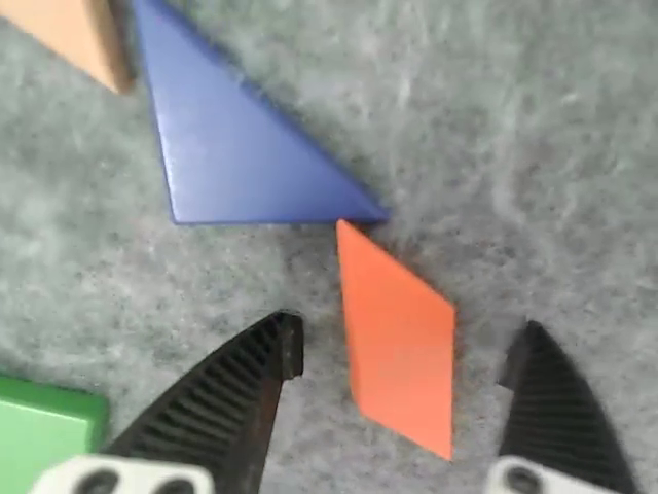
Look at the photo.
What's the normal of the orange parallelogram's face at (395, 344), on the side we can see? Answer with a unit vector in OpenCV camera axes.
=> (0.03, 0.34, -0.94)
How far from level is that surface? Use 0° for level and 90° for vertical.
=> 3°.
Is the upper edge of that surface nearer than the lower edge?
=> Yes.
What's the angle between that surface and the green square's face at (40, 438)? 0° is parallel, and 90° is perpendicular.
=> 2°.
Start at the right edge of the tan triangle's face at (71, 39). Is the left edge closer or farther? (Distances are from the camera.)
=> Farther.
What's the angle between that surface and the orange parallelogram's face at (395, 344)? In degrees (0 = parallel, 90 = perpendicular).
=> 6°.
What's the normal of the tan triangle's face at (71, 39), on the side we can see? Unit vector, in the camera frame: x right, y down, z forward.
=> (-0.07, 0.37, -0.93)
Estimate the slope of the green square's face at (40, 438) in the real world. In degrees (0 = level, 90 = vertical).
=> 2°.
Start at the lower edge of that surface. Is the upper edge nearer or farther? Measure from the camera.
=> Nearer.
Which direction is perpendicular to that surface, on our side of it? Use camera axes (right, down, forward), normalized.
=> (0.01, 0.32, -0.95)
